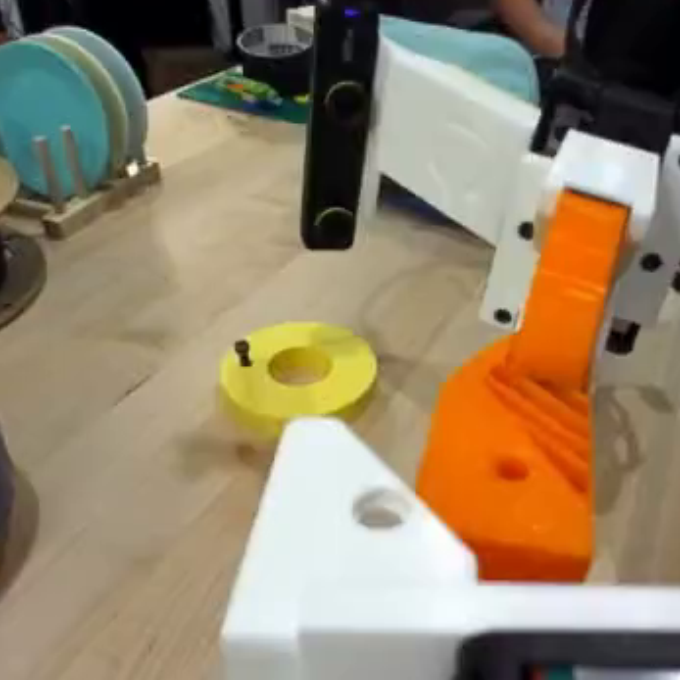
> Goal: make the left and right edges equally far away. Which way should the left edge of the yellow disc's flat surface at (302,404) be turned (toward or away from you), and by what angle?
turn it toward me by 5 deg
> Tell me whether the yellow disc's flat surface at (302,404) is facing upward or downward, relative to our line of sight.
up
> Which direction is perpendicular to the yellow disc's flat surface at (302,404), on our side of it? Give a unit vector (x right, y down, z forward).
(-0.02, -0.80, -0.60)
